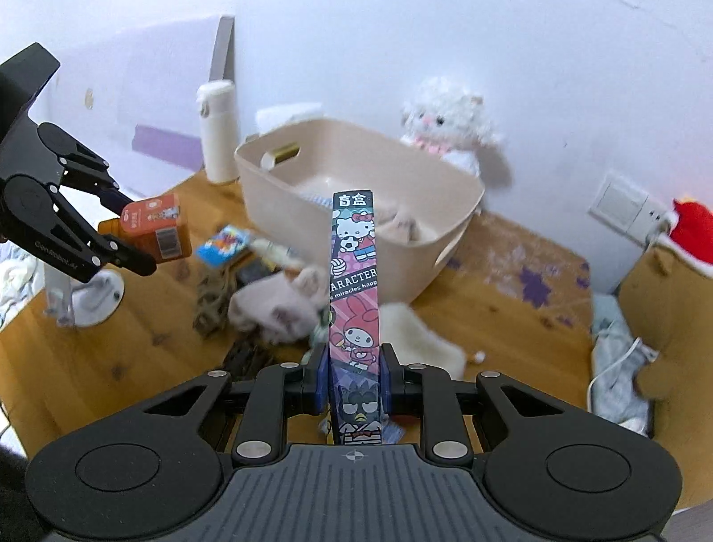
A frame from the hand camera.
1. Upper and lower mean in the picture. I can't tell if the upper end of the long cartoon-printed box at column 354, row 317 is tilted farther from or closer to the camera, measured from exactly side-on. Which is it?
farther
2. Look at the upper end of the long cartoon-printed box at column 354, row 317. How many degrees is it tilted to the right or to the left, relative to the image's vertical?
0°
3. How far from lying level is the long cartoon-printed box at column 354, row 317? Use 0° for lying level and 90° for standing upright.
23°
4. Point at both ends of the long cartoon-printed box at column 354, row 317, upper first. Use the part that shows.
column 355, row 190 and column 354, row 444
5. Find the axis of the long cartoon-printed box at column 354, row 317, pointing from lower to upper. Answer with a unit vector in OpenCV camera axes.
[0.00, -0.93, 0.36]
